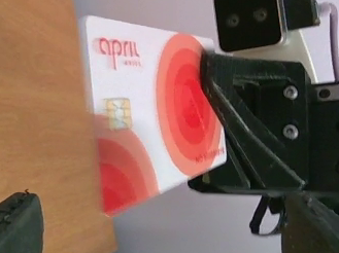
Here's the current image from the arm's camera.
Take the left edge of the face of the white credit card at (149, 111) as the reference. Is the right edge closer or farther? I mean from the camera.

Farther.

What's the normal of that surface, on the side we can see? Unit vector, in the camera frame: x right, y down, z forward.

(0.87, -0.06, -0.50)

